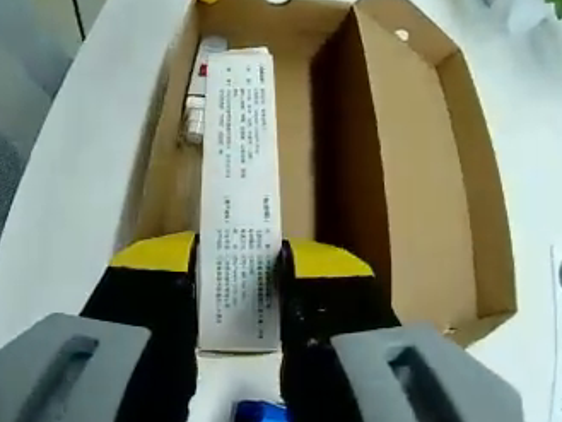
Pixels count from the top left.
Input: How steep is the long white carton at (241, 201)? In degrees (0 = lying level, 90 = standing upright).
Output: 5 deg.
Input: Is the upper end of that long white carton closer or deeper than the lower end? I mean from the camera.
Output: Deeper.
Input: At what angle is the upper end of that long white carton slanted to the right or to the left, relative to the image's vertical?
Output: Right by 2 deg.
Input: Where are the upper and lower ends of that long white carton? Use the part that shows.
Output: (247, 48) and (234, 352)
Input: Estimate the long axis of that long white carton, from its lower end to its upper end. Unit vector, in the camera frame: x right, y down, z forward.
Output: x=-0.02, y=-0.93, z=0.37
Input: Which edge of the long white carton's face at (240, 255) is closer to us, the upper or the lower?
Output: Lower.
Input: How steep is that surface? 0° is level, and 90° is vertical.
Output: 12 deg.
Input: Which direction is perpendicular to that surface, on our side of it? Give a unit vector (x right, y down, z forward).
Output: x=0.01, y=-0.40, z=-0.92
